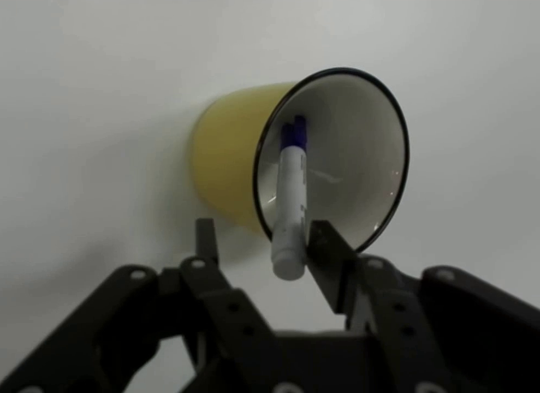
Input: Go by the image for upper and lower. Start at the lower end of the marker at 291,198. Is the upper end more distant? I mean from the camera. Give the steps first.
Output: Ends: upper 294,116; lower 287,280
Axis, lower to upper (right, down, forward): x=0.06, y=-0.62, z=0.79
Result: yes
